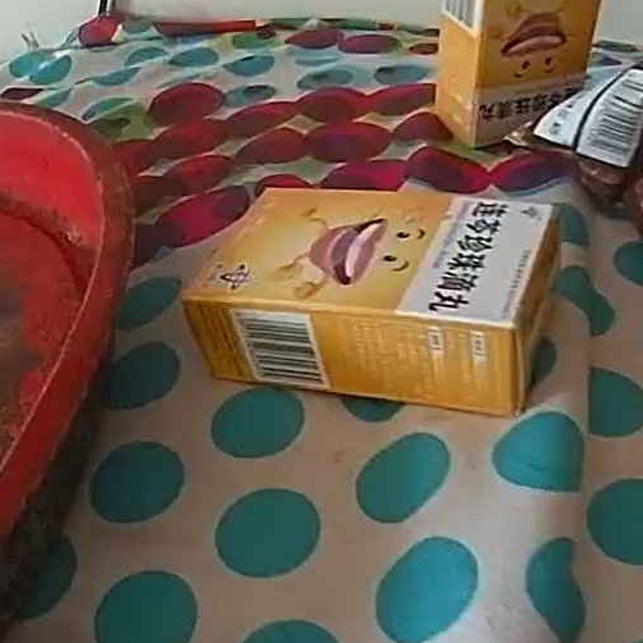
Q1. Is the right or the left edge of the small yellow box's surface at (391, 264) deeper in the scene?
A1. left

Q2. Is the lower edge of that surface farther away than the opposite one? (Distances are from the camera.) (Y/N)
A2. N

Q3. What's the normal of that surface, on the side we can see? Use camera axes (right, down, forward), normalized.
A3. [-0.22, -0.71, -0.67]

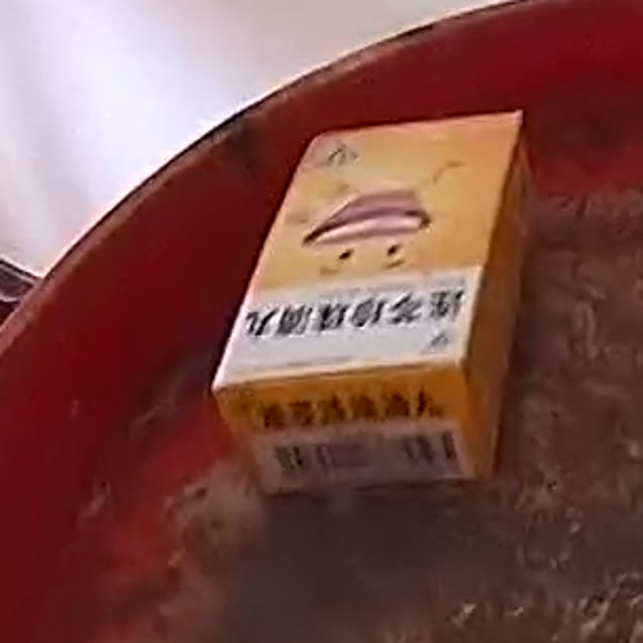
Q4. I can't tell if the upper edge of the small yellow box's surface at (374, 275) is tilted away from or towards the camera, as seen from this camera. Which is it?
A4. away

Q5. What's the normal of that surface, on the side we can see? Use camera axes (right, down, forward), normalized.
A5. [-0.27, -0.76, -0.59]

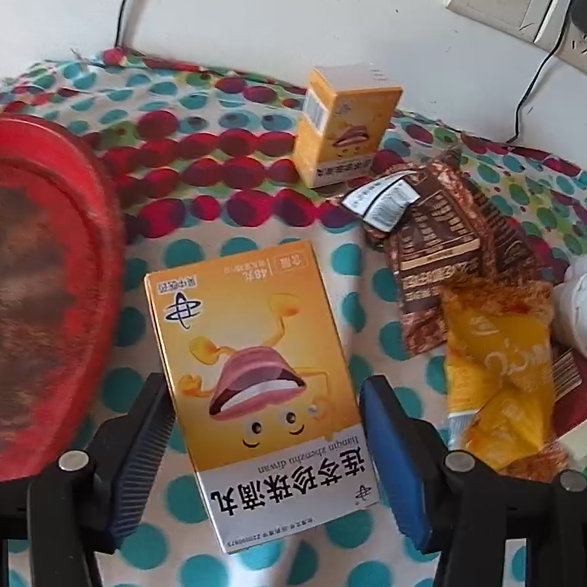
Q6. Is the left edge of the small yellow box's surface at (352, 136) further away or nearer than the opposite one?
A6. nearer

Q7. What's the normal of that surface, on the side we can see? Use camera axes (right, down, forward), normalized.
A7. [0.40, 0.85, -0.33]

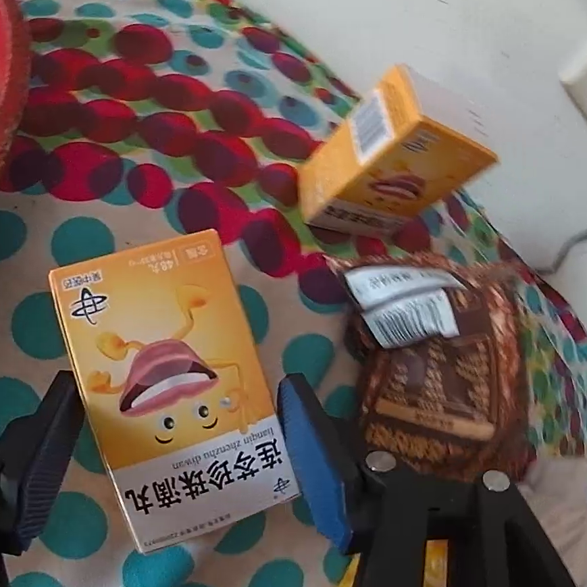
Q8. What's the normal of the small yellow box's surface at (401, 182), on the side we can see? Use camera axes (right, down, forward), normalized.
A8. [0.03, 0.95, -0.30]

